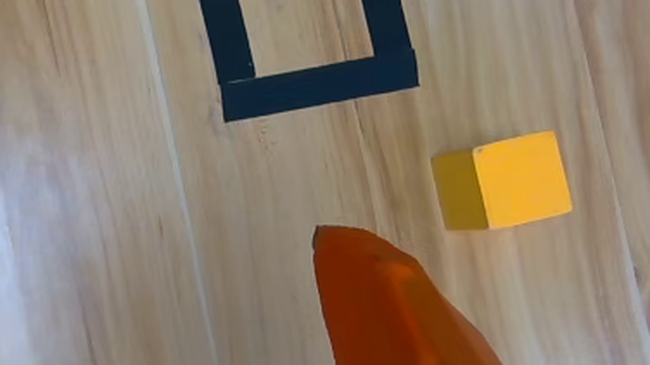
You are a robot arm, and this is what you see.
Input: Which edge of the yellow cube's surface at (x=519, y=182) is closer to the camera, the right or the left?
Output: Left.
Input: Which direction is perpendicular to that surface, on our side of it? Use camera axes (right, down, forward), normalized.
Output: x=0.26, y=-0.02, z=-0.96
